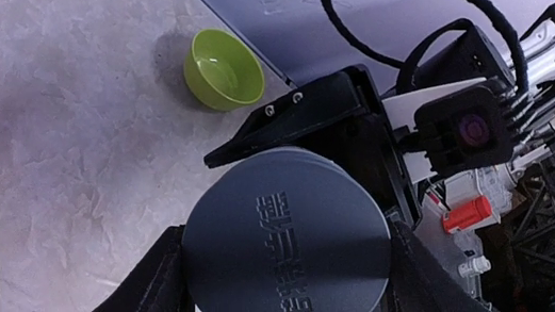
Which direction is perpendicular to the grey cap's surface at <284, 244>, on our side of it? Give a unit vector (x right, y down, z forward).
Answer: [-0.04, -0.02, -1.00]
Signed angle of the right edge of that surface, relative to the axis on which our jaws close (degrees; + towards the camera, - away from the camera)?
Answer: 1
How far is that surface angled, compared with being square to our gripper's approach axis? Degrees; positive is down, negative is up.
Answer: -42
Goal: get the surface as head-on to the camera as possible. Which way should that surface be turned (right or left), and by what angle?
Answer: Turn it right by 1 deg
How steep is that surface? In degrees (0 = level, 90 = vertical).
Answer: 54 deg
